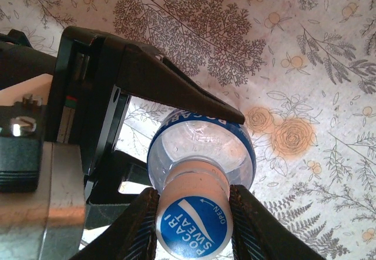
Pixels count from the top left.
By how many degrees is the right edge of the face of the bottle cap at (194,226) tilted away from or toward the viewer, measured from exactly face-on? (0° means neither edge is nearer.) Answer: 0 degrees.
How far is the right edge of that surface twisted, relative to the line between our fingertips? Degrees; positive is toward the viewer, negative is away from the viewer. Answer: 1
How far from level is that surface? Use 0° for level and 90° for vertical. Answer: 9 degrees.
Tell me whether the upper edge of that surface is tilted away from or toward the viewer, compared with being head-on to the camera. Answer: Toward the viewer.
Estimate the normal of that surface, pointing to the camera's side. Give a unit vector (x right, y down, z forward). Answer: [-0.03, 0.14, -0.99]
